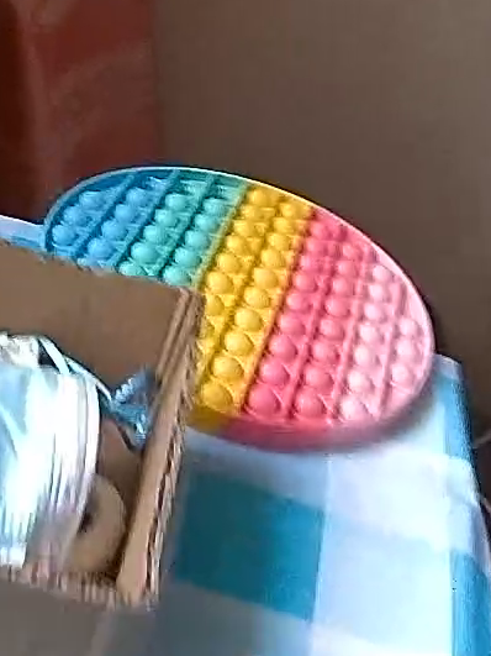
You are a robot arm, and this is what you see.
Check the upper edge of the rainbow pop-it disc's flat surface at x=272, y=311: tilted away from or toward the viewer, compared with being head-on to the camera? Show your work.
Normal (right, down, forward): (0.29, -0.75, -0.59)
Result: away
